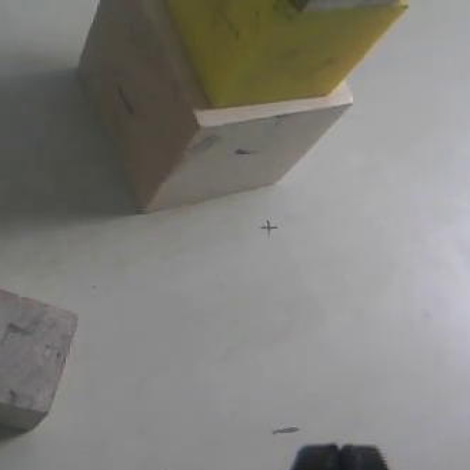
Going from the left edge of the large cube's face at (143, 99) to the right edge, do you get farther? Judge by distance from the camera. no
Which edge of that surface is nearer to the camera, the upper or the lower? upper
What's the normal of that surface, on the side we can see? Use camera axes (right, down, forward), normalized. [-0.83, 0.24, -0.50]
